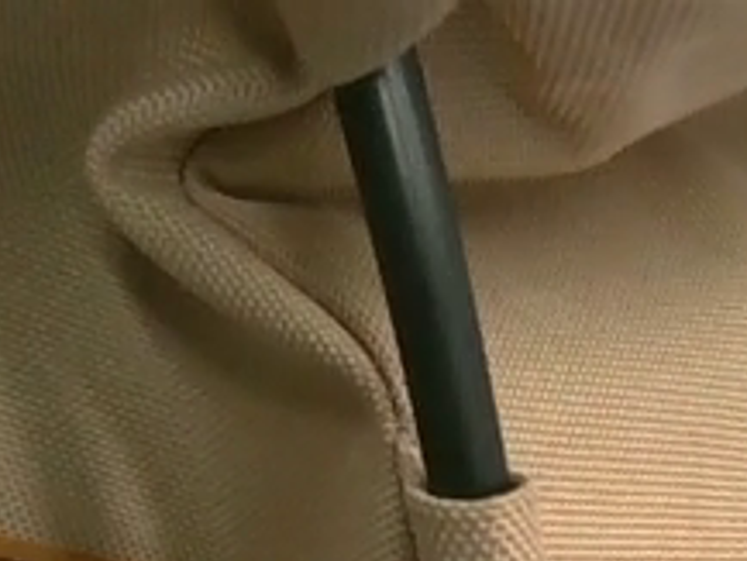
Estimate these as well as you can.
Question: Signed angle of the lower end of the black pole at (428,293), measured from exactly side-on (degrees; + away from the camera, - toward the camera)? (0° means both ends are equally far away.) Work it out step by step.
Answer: Ends: lower (477,501); upper (373,61)
Axis, upper to lower (right, down, forward): x=0.23, y=0.96, z=-0.14
Result: -7

